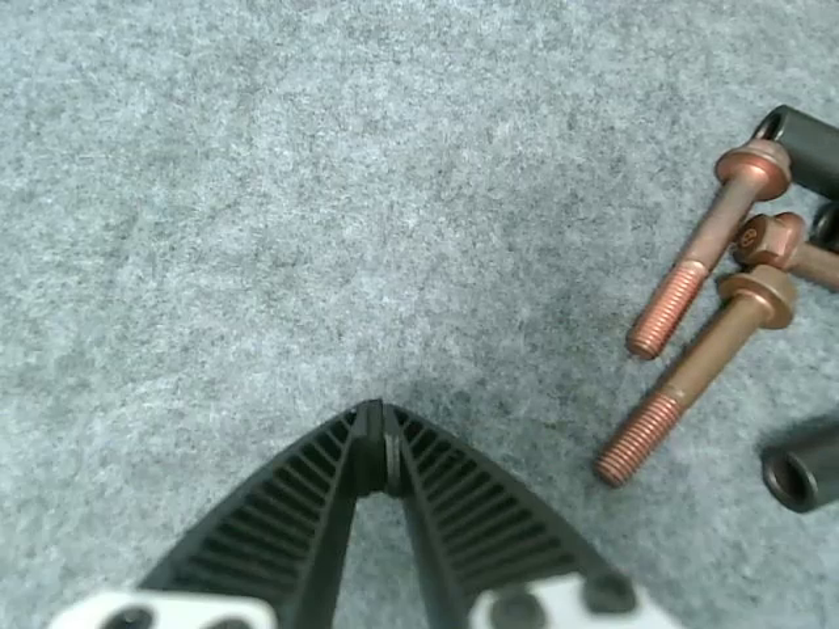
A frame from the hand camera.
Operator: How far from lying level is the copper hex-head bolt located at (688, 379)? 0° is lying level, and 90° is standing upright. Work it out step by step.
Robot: Ends: upper (781, 270); lower (603, 479)
Axis, lower to upper (right, down, forward): x=0.69, y=-0.69, z=0.20
Up: x=0.12, y=-0.27, z=-0.96
Result: 4 deg
